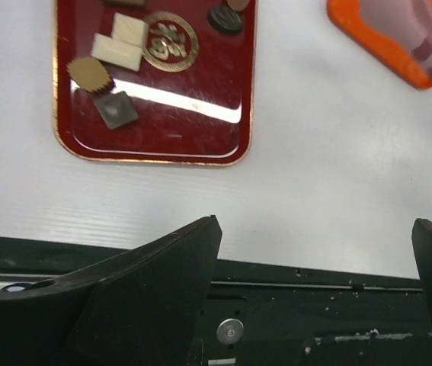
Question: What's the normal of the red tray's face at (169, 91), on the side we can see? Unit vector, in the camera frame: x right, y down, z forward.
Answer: x=0.13, y=0.10, z=-0.99

